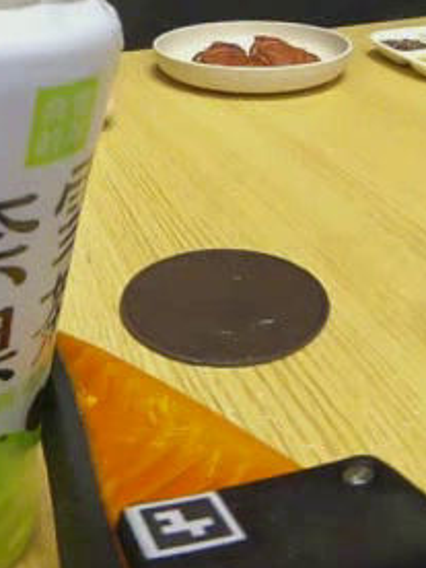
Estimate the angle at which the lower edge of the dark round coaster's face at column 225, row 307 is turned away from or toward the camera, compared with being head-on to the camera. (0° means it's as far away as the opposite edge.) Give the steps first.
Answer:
Normal (right, down, forward): x=0.05, y=-0.74, z=-0.67
Result: toward by 46 degrees
